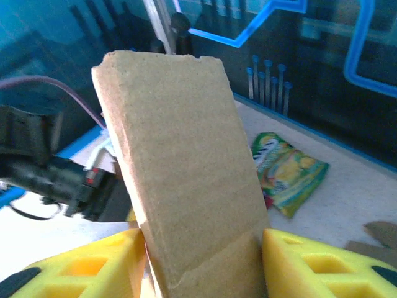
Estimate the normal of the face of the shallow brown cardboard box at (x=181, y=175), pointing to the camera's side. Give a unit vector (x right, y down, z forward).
[0.61, -0.19, -0.77]

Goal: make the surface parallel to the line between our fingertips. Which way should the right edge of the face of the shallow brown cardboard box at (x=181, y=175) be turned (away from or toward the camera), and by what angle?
Turn it 38 degrees toward the camera

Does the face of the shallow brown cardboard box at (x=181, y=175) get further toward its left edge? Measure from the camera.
No

